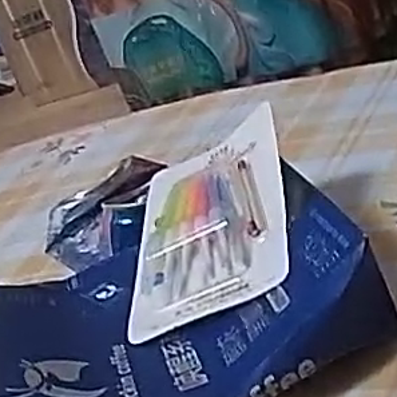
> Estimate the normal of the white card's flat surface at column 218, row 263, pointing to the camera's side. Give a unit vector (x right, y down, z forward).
(-0.50, -0.66, -0.57)
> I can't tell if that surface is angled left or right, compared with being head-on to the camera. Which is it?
left
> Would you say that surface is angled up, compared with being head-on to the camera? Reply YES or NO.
YES
